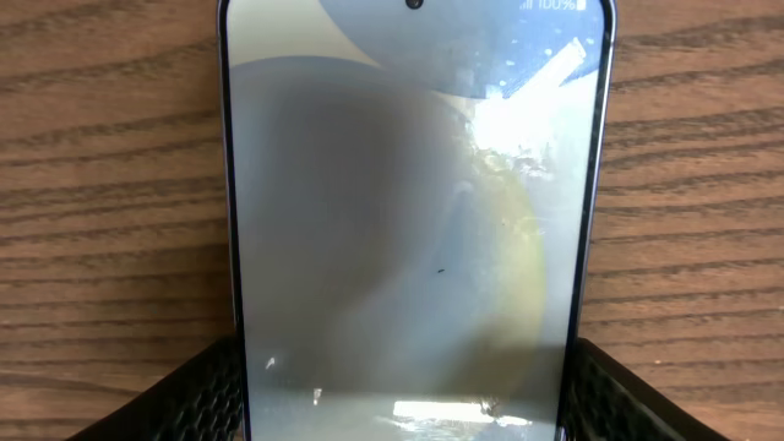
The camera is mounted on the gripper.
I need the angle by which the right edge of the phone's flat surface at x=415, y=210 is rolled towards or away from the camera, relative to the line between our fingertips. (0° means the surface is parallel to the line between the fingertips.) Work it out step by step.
Normal (right, down, forward): [-0.01, 0.20, -0.98]
Line between the fingertips: [1.00, 0.01, 0.00]
Result: towards by 1°
